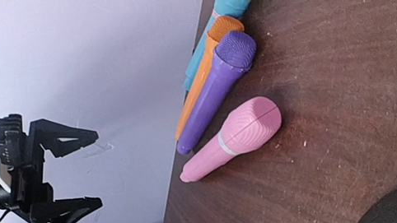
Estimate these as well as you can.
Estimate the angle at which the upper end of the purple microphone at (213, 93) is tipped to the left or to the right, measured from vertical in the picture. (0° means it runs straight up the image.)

29 degrees right.

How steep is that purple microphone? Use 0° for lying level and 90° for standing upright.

4 degrees.

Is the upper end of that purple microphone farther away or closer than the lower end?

Closer.

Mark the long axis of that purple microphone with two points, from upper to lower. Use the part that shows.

(246, 34) and (181, 153)

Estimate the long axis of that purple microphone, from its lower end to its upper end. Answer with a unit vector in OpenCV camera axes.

[0.32, -0.63, -0.71]

